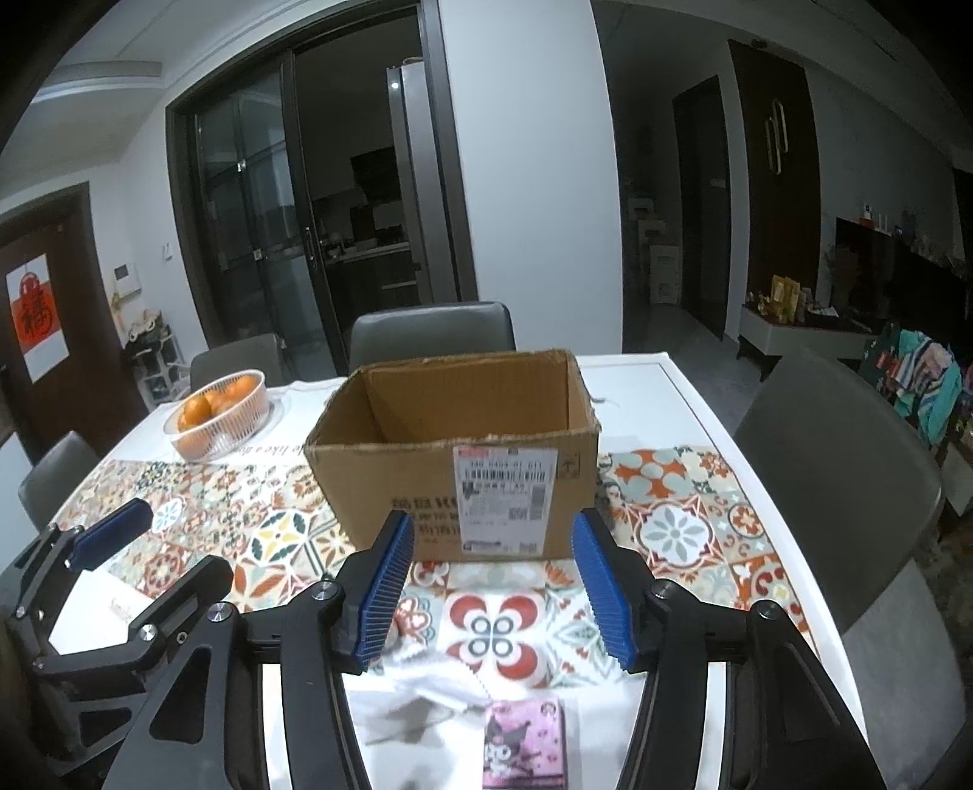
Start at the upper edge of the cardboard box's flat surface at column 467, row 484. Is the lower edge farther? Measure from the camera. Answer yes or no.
Yes.
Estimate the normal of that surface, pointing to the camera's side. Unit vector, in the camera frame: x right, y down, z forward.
(-0.06, 0.51, -0.86)
